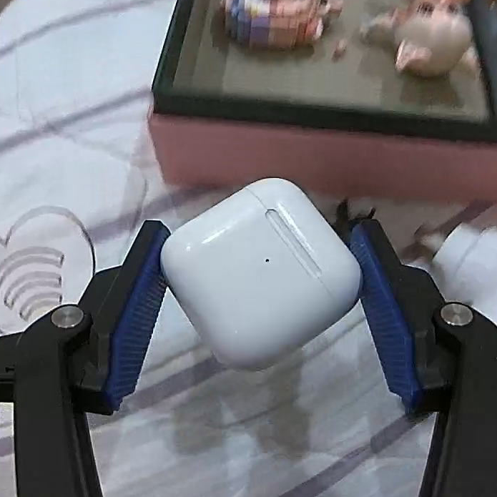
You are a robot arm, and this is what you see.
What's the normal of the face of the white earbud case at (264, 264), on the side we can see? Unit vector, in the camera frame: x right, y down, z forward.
(-0.09, -0.28, -0.96)

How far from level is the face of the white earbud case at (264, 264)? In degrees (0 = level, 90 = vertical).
8 deg

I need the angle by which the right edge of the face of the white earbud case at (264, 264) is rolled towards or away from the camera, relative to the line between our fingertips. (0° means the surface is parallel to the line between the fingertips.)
towards by 5 deg

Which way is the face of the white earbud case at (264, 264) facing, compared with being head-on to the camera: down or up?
up

